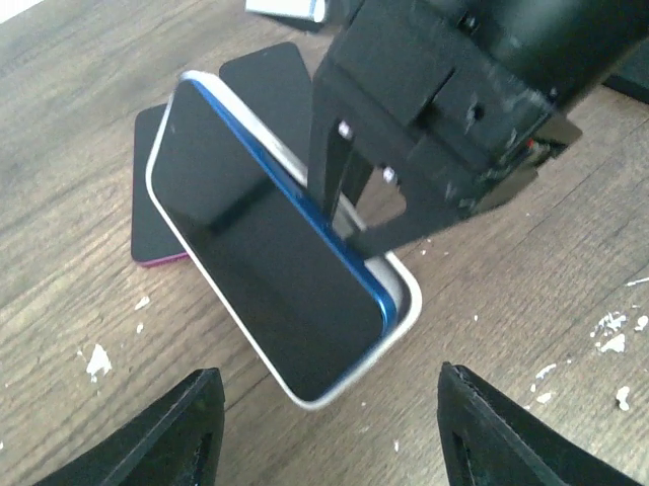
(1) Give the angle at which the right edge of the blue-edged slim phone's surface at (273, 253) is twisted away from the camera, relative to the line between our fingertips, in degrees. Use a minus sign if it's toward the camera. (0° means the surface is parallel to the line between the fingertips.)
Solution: -40
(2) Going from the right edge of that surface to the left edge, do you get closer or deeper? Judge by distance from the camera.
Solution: deeper
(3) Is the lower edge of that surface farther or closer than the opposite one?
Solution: farther
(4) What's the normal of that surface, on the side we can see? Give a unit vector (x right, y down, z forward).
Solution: [-0.66, 0.20, -0.73]
